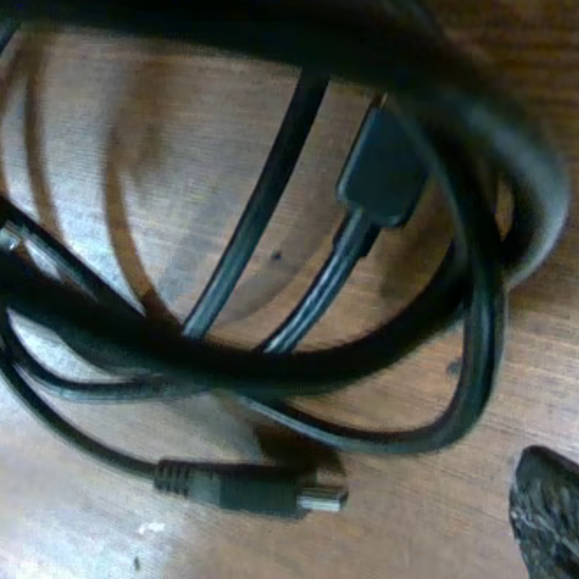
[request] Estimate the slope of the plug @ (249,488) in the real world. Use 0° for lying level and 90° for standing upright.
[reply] 6°.
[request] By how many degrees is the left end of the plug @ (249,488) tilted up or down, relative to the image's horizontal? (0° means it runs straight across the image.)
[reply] 7° up.
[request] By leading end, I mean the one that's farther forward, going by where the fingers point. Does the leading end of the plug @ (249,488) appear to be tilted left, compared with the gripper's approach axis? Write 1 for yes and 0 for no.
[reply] 1
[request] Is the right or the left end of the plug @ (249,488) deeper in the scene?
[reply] Left.
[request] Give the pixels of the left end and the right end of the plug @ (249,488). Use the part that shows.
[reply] (154,476) and (346,499)
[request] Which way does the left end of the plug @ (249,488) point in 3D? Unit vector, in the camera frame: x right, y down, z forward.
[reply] x=-0.94, y=0.03, z=0.33
